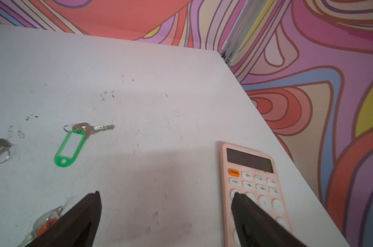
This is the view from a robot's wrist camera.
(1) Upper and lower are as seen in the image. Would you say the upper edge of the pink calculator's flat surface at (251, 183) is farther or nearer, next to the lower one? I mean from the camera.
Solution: farther
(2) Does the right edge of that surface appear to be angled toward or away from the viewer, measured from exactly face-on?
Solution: away from the viewer
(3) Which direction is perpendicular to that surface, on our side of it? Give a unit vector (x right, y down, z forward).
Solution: (0.33, -0.50, -0.80)
